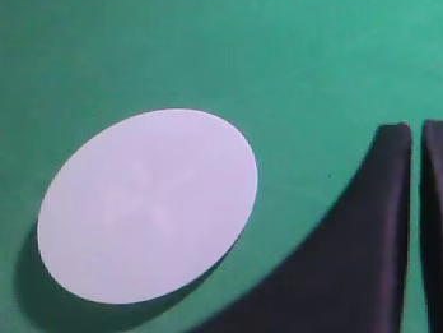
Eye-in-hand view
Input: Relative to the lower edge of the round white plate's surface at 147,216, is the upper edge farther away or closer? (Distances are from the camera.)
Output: farther away
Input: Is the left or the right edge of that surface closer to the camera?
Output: right
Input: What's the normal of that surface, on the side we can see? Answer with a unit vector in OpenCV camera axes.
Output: (-0.25, -0.51, -0.82)
